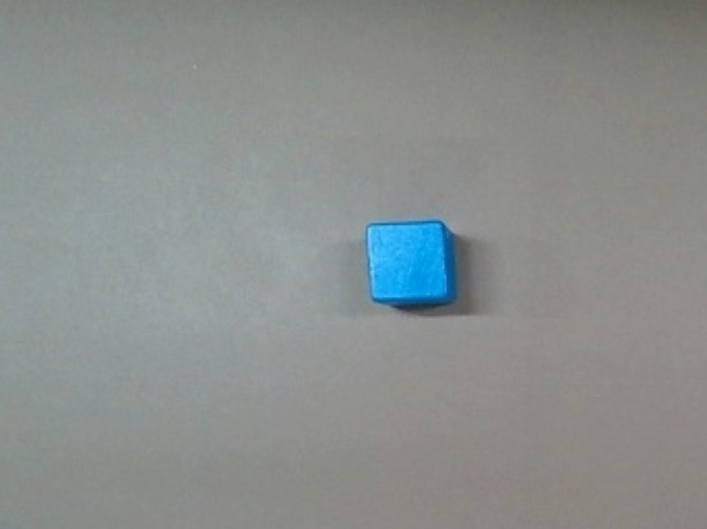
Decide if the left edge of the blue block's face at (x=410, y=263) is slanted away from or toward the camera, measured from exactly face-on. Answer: Away from the camera.
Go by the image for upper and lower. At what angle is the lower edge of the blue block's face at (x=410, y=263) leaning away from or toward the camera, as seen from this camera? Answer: Toward the camera by 5°.
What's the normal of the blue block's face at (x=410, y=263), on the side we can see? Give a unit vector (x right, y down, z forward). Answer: (-0.22, -0.09, -0.97)
